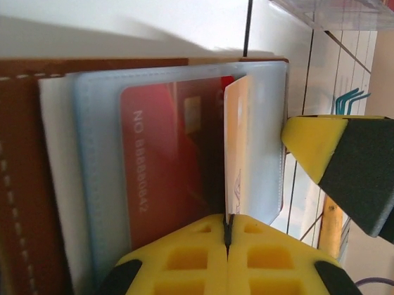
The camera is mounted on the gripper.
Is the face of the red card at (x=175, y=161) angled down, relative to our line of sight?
yes
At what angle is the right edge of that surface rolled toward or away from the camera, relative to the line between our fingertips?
59° away
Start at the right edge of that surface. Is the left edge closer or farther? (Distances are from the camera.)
closer
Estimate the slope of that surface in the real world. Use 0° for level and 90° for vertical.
4°
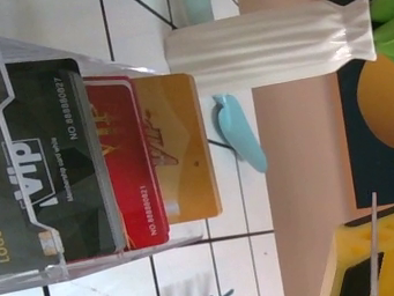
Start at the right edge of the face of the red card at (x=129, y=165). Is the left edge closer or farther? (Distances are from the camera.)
closer
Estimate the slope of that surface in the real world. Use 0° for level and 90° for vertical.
43°
